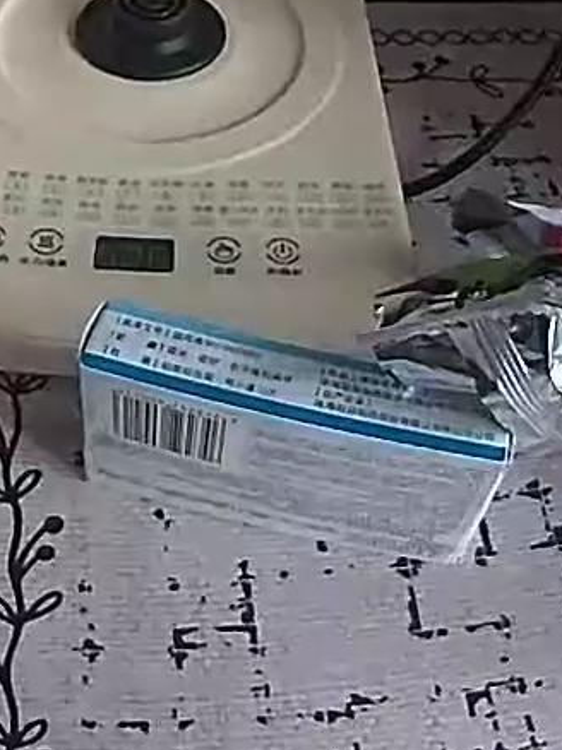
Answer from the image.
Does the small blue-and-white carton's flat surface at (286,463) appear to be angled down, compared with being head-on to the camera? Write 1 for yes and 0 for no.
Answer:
1
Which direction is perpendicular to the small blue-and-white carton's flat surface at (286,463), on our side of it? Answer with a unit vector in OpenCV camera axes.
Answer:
x=-0.22, y=0.79, z=-0.58
